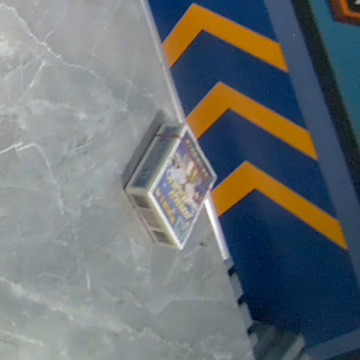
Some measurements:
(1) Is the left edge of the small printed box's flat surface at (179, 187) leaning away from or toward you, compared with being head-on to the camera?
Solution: Toward.
